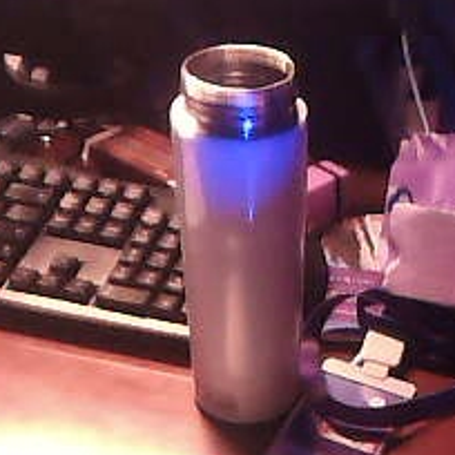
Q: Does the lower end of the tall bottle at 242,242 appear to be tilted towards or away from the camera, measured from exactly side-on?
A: away
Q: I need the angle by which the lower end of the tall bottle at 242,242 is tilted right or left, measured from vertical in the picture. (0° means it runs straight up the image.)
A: 1° right
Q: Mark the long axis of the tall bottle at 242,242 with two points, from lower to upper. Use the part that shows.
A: 244,422 and 239,45
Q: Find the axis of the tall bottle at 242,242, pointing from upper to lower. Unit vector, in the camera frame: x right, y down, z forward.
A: [0.01, 0.86, 0.50]
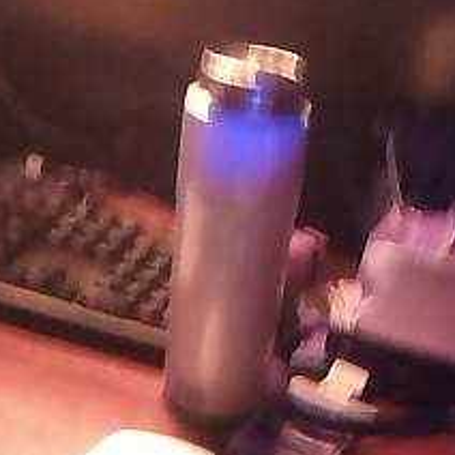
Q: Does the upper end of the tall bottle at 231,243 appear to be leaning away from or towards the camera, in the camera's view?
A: towards
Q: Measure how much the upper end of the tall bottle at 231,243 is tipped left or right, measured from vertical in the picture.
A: 7° right
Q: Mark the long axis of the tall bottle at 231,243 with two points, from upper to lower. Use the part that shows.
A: 255,44 and 209,421
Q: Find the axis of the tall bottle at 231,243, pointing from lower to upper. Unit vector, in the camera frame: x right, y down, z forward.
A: [0.12, -0.94, -0.33]
